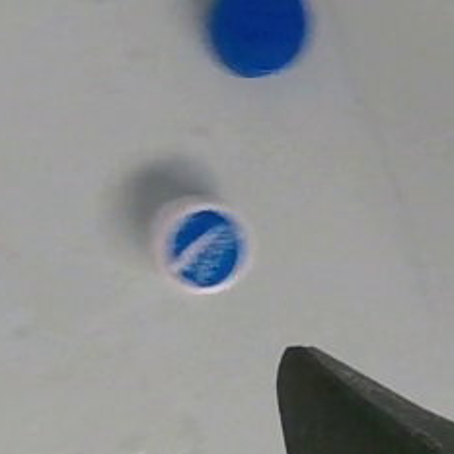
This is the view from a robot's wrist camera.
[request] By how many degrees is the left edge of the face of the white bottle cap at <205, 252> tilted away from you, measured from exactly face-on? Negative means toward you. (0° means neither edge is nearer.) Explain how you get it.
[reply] Normal (right, down, forward): [0.34, 0.11, -0.93]
Result: -19
